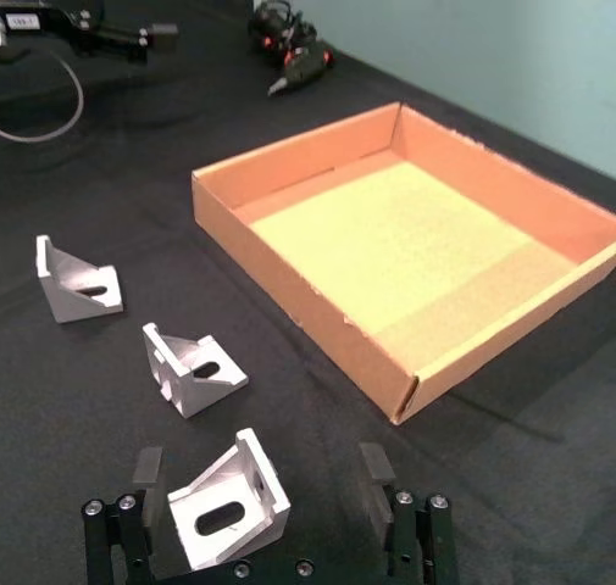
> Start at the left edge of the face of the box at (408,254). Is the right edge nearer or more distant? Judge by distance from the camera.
more distant
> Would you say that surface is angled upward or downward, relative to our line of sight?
upward
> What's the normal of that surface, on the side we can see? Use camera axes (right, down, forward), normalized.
x=0.14, y=-0.68, z=-0.71
